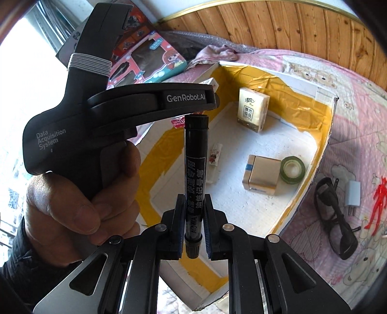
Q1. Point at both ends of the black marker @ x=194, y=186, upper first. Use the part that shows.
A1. x=197, y=114 and x=192, y=258

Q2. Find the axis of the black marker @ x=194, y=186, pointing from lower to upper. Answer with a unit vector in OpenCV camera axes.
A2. [0.02, -0.94, -0.34]

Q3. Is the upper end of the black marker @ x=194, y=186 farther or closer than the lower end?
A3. Closer

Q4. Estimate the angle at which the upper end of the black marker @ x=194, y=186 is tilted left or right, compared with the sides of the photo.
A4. 2° right

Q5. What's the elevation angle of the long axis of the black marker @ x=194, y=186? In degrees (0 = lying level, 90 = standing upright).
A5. 43°

